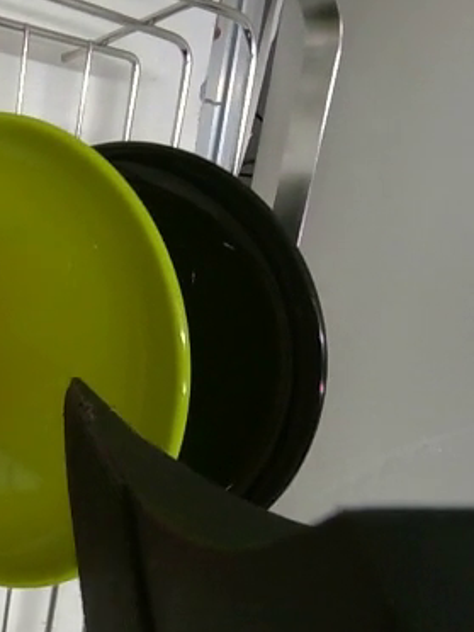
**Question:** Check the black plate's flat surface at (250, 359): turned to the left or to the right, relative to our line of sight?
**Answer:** to the left

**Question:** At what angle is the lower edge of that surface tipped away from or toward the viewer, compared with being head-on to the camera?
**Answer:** away from the viewer by 6°

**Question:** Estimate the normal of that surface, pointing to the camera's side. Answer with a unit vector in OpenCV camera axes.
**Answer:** [-0.41, 0.04, -0.91]

